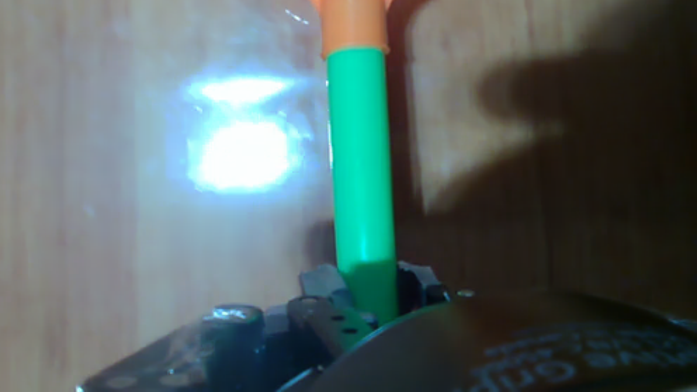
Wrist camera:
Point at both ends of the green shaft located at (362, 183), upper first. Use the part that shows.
(354, 47) and (372, 322)

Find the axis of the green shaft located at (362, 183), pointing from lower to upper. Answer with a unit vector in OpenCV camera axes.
x=-0.06, y=-1.00, z=0.05

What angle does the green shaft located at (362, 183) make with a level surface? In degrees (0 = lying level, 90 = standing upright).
10°

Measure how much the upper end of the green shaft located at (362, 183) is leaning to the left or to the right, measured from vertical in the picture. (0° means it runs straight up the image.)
To the left by 4°

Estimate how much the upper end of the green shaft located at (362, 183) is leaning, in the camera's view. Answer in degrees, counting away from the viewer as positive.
4

